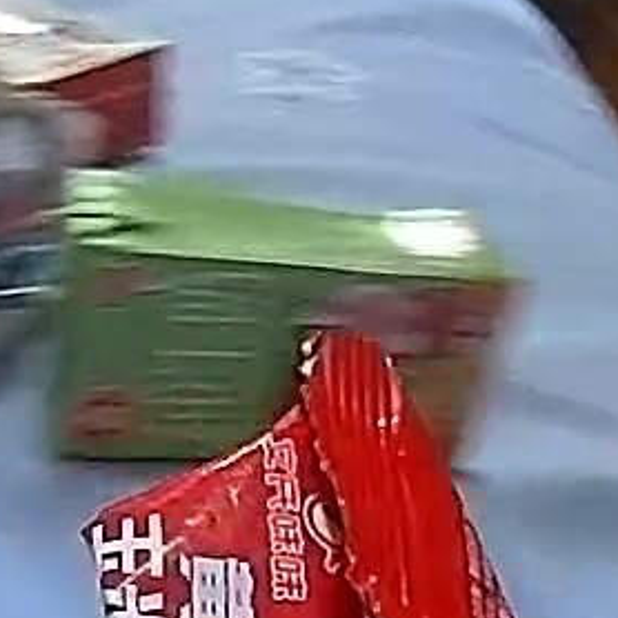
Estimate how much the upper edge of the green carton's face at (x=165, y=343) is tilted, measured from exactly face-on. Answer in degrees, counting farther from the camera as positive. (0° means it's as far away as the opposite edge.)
-30

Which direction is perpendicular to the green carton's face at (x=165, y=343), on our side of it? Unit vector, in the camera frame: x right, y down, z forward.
x=0.08, y=0.48, z=-0.87

